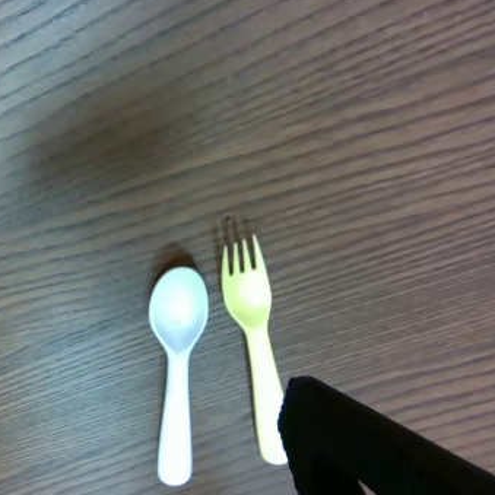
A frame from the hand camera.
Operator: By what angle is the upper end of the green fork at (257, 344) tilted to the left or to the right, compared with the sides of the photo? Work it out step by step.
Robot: Ends: upper (238, 237); lower (277, 463)
Result: left by 10 deg
